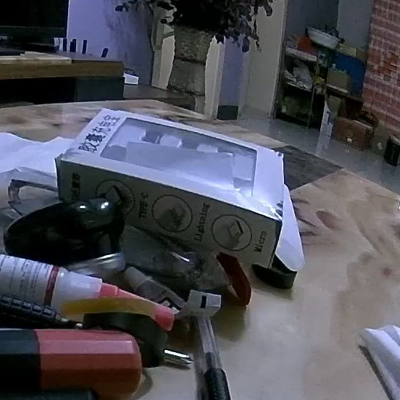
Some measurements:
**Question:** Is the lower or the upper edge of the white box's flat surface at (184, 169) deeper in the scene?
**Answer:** Upper

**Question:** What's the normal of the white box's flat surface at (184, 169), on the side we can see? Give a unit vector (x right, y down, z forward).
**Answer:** (0.16, -0.86, -0.49)

